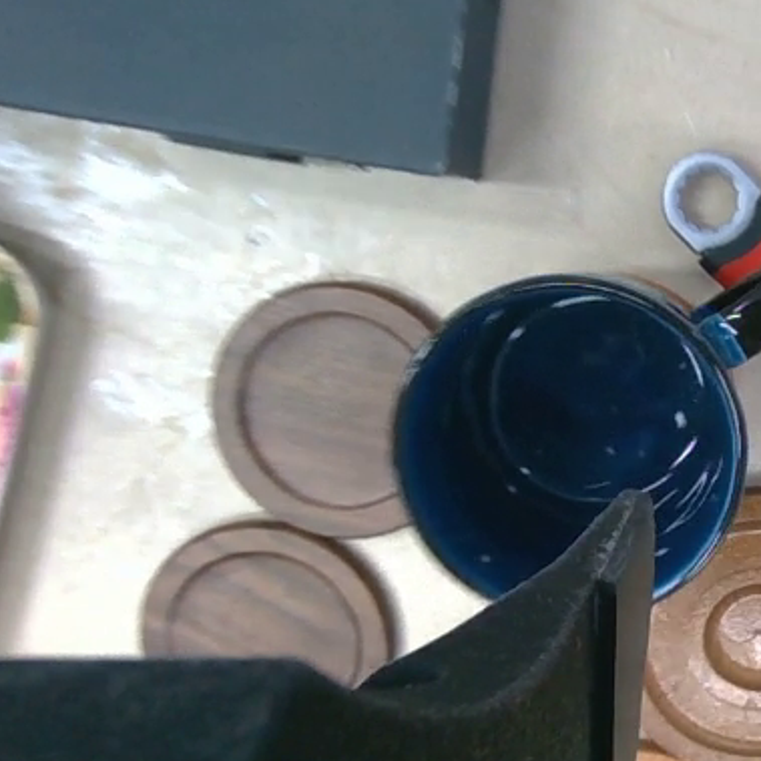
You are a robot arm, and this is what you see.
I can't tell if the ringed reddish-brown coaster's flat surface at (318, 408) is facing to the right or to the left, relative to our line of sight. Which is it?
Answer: To the left
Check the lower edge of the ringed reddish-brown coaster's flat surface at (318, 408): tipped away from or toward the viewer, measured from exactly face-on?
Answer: Away from the viewer
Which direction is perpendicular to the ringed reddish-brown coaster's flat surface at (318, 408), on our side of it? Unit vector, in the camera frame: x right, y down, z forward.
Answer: [-0.32, 0.14, -0.94]
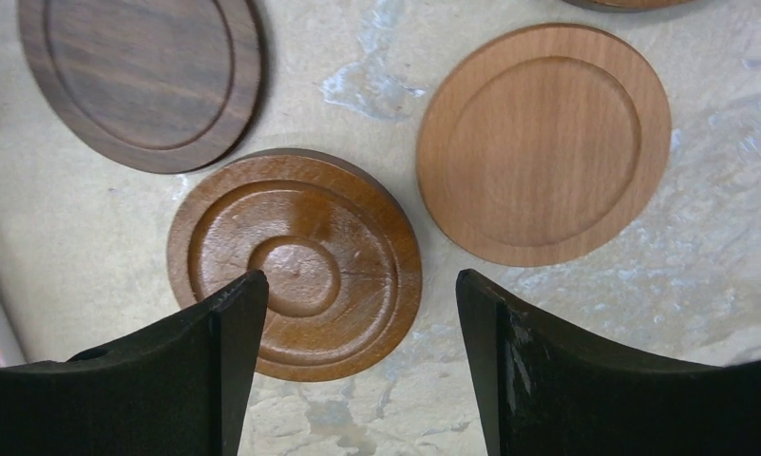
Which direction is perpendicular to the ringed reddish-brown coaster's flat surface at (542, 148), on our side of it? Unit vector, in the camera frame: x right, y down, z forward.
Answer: [-0.06, 0.38, -0.92]
